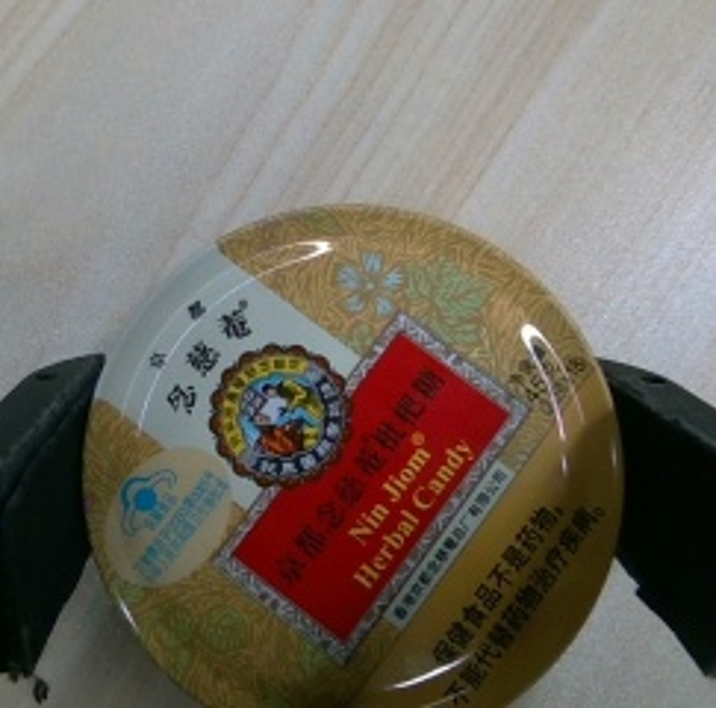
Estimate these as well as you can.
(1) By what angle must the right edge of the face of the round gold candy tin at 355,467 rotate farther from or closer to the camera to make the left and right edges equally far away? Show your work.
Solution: Normal (right, down, forward): [0.10, -0.09, -0.99]
Result: turn it 6° closer to the camera
